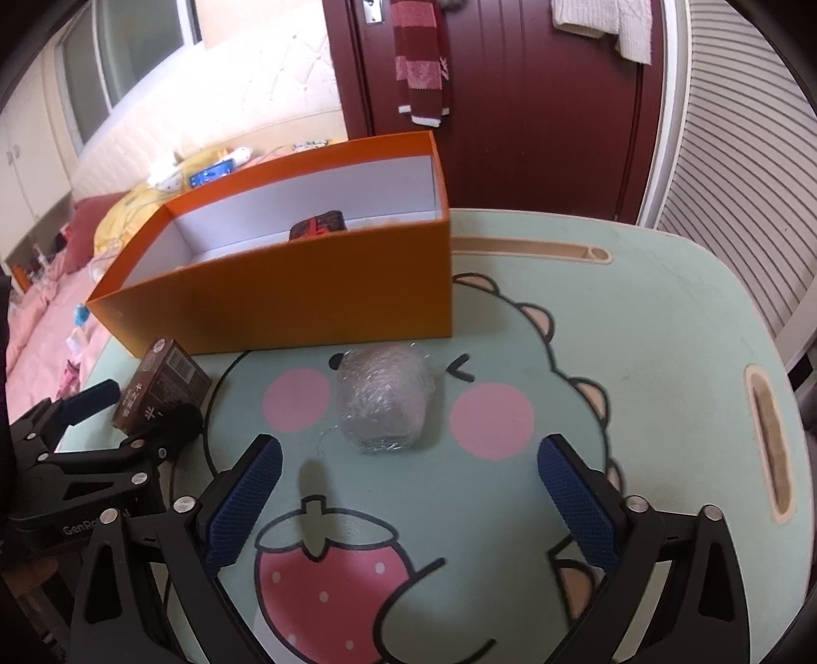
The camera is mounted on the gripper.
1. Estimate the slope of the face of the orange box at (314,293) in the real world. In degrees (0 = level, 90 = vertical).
89°
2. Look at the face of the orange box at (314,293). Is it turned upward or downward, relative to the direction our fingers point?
down
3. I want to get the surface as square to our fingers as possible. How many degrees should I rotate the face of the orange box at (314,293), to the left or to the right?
0°
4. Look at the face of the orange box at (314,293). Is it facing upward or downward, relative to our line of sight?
down
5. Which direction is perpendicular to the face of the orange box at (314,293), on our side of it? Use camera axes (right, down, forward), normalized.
(0.00, 0.78, -0.63)
